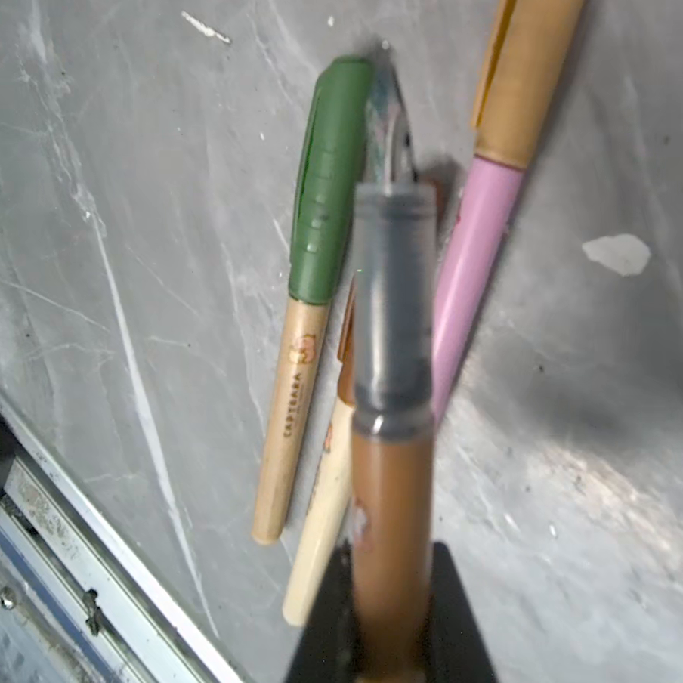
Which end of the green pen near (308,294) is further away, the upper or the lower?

lower

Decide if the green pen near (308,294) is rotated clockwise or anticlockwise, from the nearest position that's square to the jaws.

clockwise

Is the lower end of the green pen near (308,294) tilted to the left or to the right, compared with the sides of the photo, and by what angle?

9 deg left

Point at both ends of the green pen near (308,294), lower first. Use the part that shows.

(269,544) and (348,54)

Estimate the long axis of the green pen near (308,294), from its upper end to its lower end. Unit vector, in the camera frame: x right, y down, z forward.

(-0.17, 0.89, 0.43)

